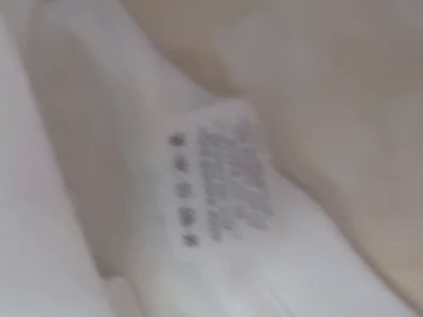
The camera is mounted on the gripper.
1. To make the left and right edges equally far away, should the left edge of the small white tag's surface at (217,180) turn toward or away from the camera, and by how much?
turn it away from the camera by 5°
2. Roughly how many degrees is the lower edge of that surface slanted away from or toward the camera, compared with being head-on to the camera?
away by 5°
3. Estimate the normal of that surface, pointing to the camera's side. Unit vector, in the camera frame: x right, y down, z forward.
x=0.08, y=0.06, z=-0.99
